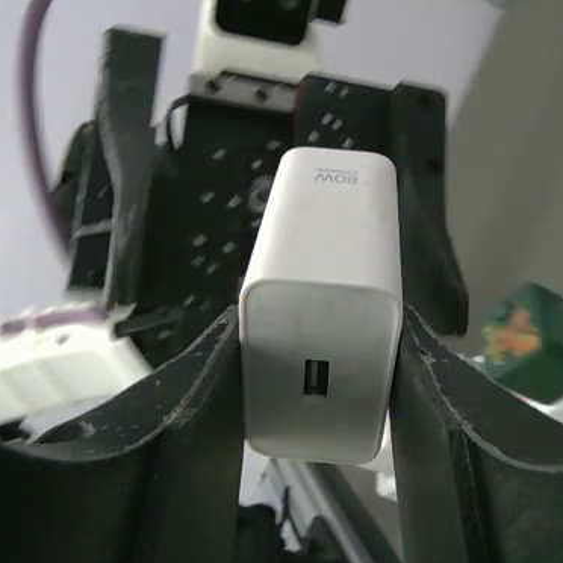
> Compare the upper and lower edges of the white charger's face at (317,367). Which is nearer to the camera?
upper
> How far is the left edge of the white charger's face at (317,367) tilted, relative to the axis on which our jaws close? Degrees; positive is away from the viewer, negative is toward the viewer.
3
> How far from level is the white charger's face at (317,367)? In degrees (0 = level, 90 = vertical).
84°
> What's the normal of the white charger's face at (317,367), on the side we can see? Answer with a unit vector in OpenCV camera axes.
[-0.12, 0.56, -0.82]
